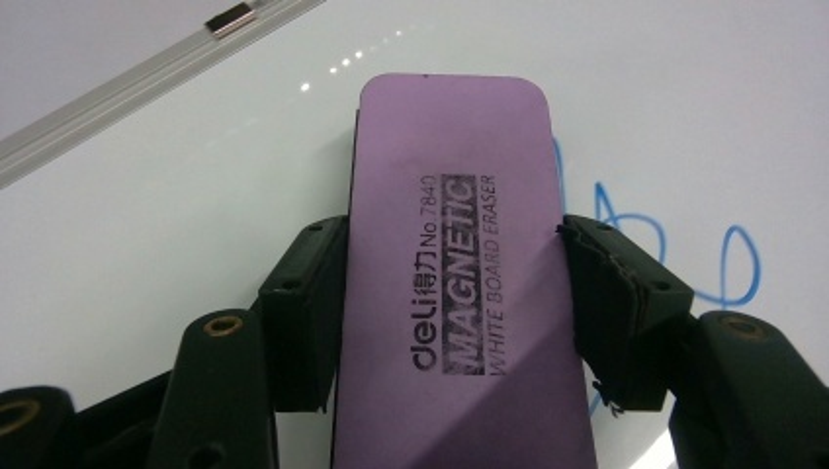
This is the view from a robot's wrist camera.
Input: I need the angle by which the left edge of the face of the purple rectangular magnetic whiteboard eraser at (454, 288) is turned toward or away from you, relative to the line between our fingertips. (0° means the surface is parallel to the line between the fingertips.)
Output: 2 degrees toward me
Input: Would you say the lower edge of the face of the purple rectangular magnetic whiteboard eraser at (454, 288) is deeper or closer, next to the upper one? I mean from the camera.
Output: closer
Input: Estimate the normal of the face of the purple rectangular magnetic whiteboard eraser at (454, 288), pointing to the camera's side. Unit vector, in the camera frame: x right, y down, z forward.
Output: (0.03, -0.38, -0.93)
